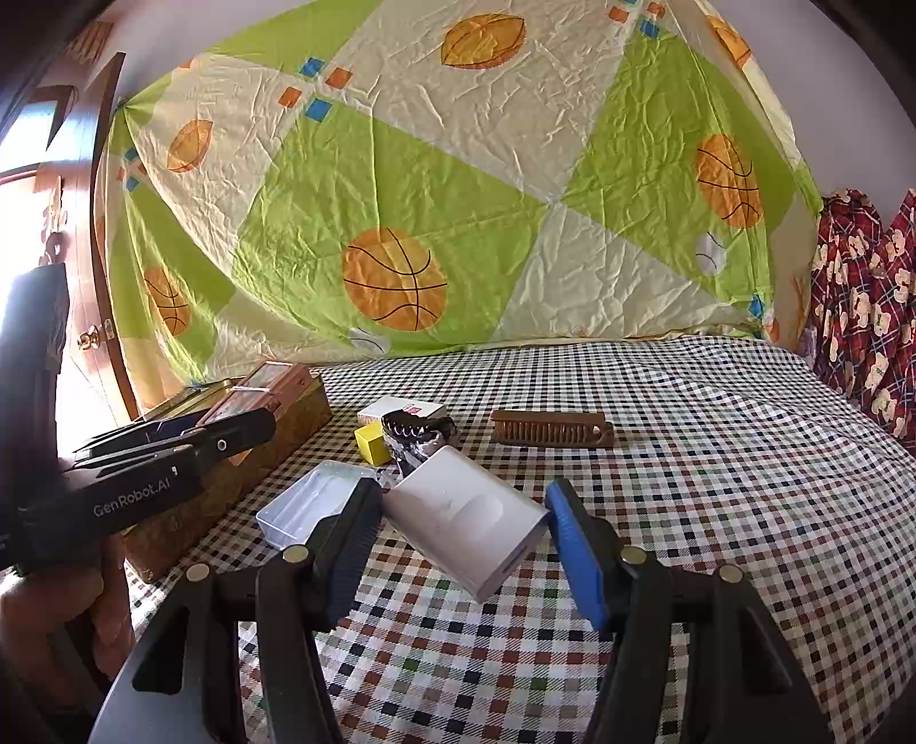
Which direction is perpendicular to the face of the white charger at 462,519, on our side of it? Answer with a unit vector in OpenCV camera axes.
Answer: x=-0.12, y=-0.75, z=-0.65
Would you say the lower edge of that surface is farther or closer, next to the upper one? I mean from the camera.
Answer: Closer.
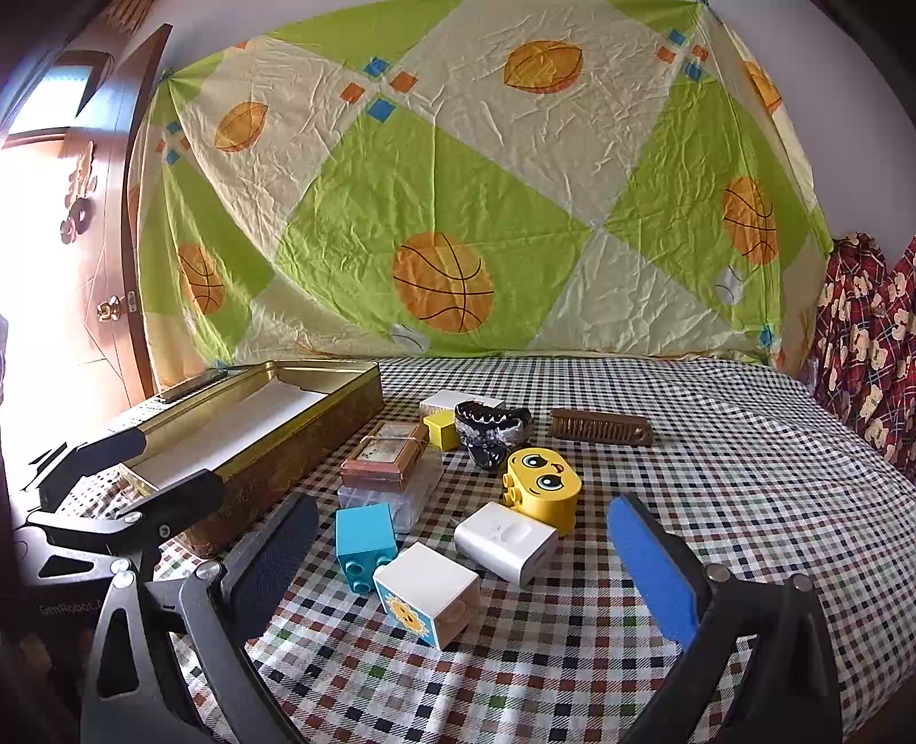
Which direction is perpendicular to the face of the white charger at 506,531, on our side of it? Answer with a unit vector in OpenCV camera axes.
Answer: x=-0.09, y=-0.95, z=-0.29
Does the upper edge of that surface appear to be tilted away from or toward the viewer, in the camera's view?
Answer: Away from the viewer.
